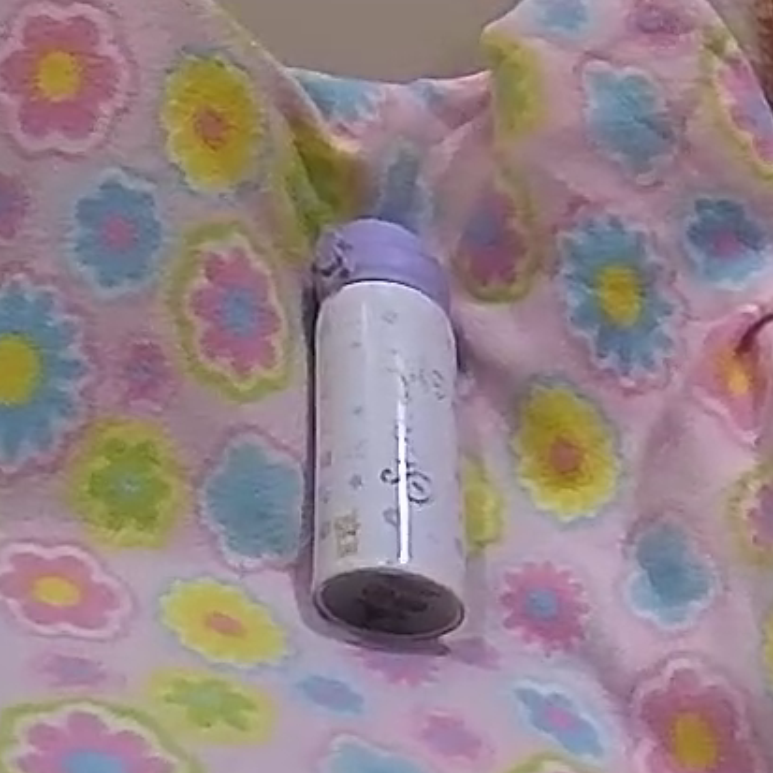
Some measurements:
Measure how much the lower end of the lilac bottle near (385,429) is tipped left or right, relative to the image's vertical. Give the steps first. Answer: Ends: lower (387,642); upper (371,218)
Result: Right by 2°.
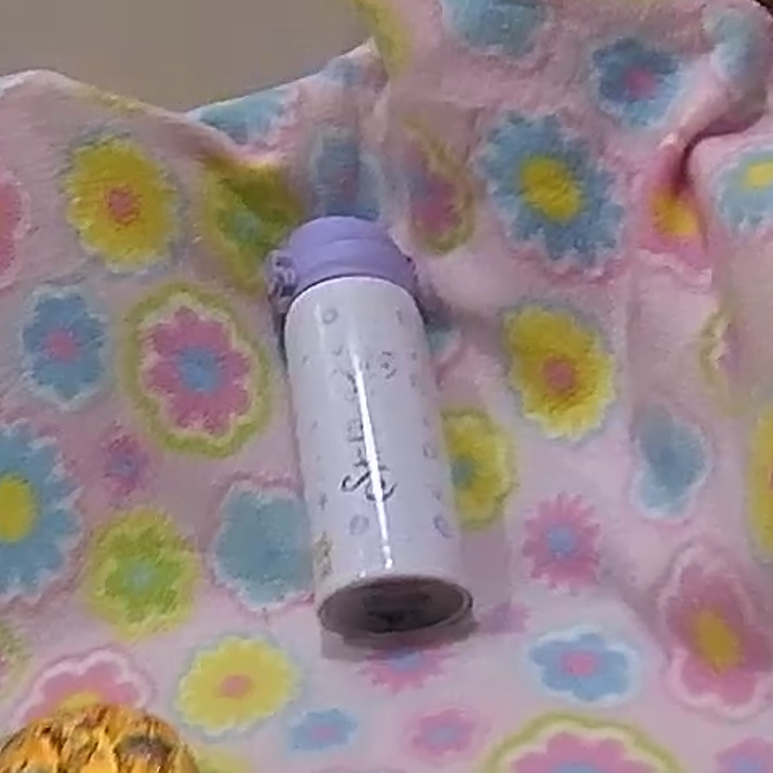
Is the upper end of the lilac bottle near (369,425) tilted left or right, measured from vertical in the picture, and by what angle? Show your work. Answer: Ends: upper (323,217); lower (407,636)
Result: Left by 11°.
